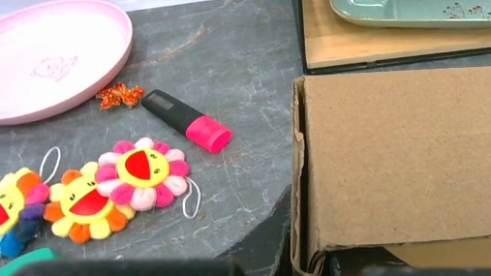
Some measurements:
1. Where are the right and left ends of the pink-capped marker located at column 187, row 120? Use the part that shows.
column 226, row 145 and column 145, row 94
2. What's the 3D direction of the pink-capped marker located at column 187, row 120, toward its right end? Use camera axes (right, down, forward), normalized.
x=0.70, y=0.42, z=-0.58
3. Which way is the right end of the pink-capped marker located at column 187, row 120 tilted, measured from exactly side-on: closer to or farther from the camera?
Closer
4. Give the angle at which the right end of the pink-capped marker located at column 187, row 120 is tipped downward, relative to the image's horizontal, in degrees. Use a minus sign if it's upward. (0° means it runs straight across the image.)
32
